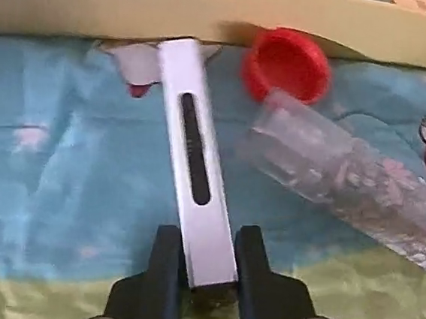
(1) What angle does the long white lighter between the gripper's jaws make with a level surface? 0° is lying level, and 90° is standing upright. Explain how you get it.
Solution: Ends: upper column 182, row 38; lower column 212, row 287
Axis, lower to upper (right, down, forward): x=-0.12, y=-0.88, z=0.46
Up: x=0.22, y=-0.48, z=-0.85
Result: 0 deg.
